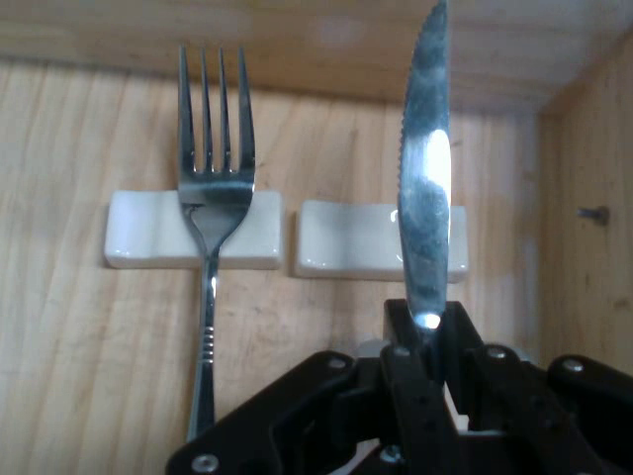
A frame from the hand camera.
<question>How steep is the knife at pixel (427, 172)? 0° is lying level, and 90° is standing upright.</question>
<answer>25°</answer>
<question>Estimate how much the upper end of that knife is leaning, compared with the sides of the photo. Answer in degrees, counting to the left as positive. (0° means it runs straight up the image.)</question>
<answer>-1</answer>
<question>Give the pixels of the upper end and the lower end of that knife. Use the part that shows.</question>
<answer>(429, 1) and (425, 333)</answer>
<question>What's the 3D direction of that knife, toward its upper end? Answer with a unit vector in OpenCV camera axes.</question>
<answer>(-0.01, -0.99, -0.13)</answer>
